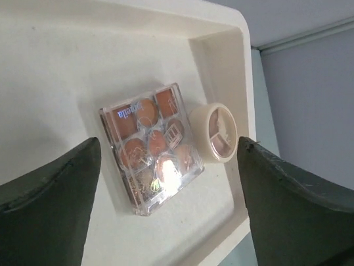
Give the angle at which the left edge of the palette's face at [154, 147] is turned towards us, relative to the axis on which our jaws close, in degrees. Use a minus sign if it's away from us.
43
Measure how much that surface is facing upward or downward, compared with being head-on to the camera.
5 degrees up
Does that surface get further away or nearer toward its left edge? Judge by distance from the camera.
nearer
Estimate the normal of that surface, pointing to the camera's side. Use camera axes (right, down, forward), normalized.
x=0.69, y=-0.10, z=-0.71
